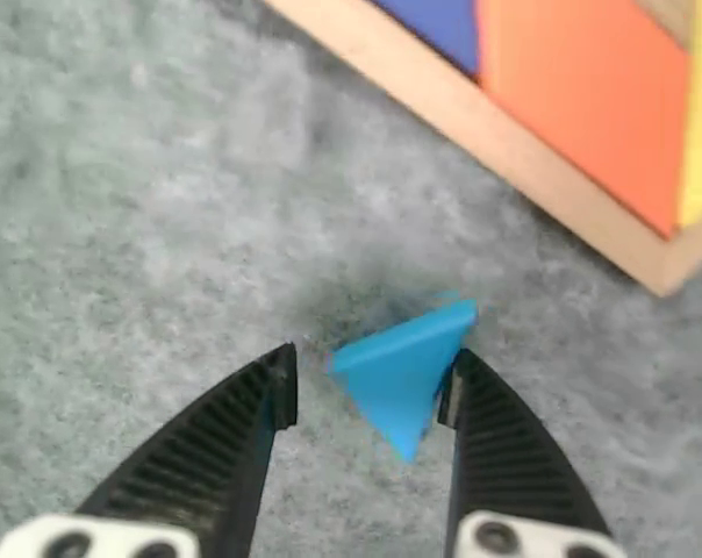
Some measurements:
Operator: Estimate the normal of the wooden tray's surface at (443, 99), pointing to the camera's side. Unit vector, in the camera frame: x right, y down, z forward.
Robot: (0.00, 0.43, -0.90)
